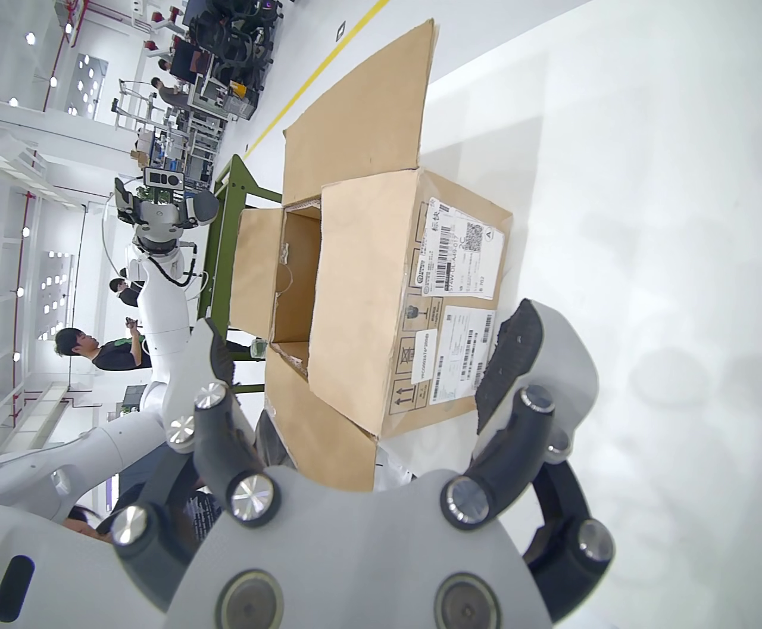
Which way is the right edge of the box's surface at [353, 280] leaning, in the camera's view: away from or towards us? Towards us
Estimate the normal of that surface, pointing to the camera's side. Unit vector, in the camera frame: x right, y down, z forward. (-0.76, -0.01, -0.66)
